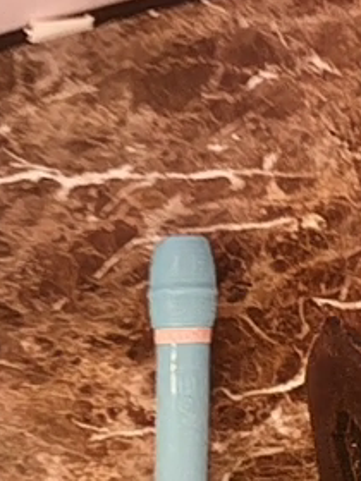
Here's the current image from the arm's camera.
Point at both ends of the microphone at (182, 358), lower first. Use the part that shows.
(179, 480) and (182, 236)
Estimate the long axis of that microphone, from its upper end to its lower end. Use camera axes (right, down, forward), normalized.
[0.02, 0.99, -0.17]
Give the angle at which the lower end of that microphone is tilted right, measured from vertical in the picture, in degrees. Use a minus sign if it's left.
-1
